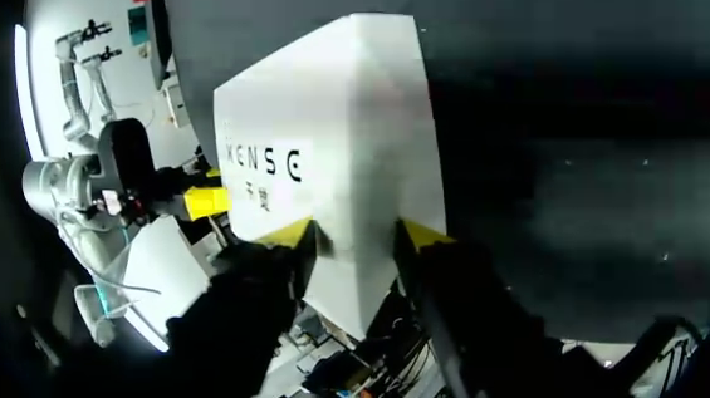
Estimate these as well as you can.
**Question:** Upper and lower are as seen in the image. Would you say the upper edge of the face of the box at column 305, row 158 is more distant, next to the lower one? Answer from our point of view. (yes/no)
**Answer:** no

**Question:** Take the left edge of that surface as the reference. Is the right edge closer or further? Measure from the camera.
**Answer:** closer

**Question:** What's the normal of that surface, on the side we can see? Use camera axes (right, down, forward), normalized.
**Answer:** [-0.72, 0.22, -0.66]

